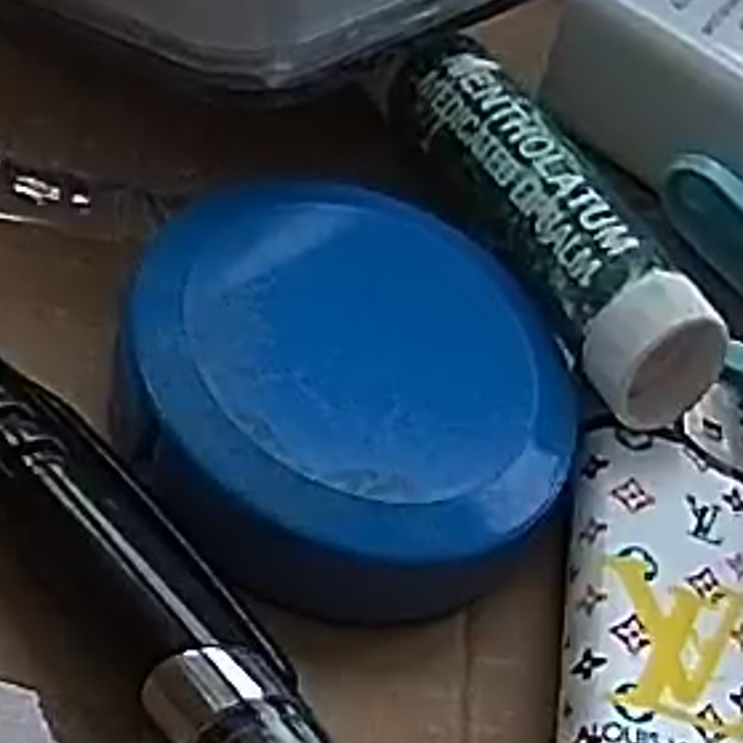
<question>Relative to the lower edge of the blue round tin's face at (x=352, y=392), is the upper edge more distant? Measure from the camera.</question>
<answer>yes</answer>
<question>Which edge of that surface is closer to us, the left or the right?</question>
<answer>left</answer>
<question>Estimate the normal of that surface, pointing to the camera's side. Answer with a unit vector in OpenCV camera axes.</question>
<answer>(0.28, -0.62, -0.73)</answer>
